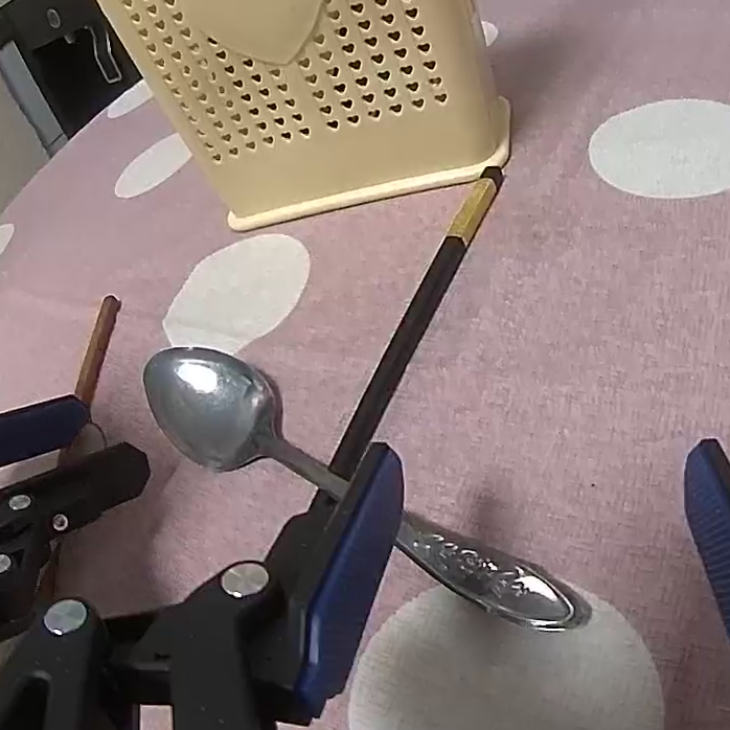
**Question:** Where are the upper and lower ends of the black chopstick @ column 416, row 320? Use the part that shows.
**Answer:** column 497, row 167 and column 339, row 476

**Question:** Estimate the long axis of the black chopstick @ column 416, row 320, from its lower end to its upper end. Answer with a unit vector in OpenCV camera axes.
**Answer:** [0.43, -0.81, 0.41]

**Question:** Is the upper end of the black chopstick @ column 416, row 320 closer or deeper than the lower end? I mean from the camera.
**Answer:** Deeper

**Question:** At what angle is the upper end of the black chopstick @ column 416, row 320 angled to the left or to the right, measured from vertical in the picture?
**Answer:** To the right by 27°

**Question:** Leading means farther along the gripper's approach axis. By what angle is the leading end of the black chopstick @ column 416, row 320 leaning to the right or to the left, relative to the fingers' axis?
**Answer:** To the right by 21°

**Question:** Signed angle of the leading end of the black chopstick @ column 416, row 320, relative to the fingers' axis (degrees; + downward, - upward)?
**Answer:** -37

